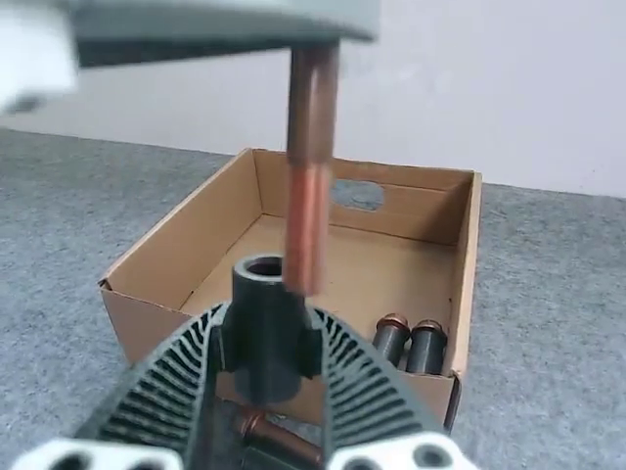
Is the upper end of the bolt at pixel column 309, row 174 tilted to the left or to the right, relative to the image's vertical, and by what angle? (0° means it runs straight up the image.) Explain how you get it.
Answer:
Ends: upper column 317, row 42; lower column 302, row 296
Result: 3 degrees right
